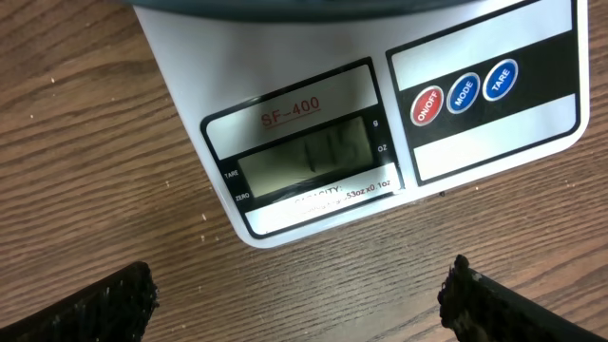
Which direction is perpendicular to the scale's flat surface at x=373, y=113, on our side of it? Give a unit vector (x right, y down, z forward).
(0.04, 0.33, -0.94)

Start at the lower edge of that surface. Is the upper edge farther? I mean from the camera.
No

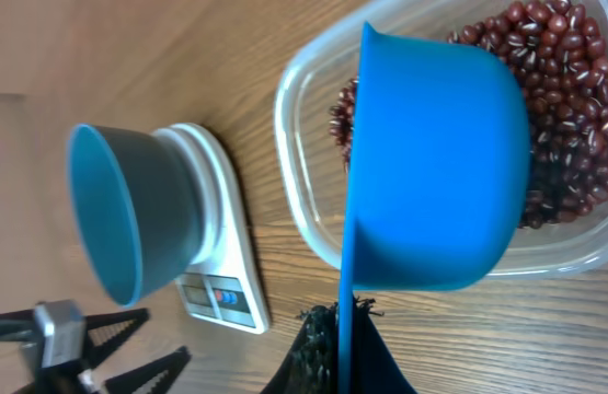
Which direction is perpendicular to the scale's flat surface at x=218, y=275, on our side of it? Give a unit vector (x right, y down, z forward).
(-0.69, 0.26, -0.68)

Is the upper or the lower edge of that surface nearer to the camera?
Upper

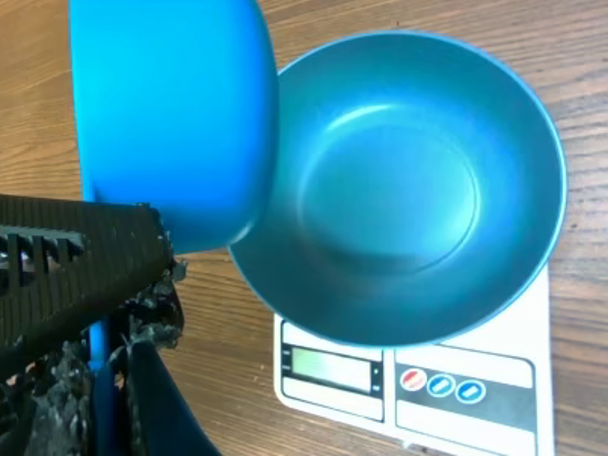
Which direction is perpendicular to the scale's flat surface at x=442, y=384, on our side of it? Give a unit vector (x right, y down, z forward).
(-0.34, 0.01, -0.94)

